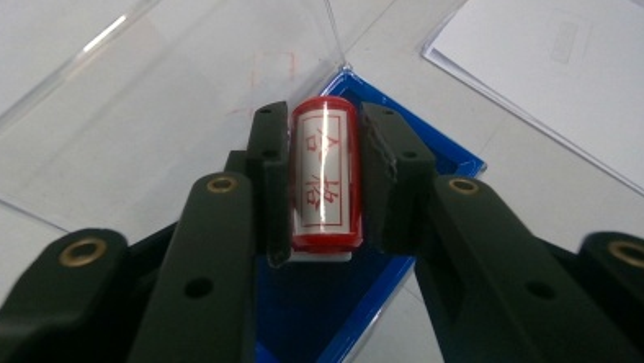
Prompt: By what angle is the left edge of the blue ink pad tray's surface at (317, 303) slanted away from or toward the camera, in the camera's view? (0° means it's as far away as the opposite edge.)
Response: 1 degree toward

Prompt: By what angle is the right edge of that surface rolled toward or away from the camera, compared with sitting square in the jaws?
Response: 2 degrees toward

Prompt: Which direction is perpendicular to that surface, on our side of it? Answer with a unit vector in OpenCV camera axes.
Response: x=0.02, y=-0.28, z=-0.96

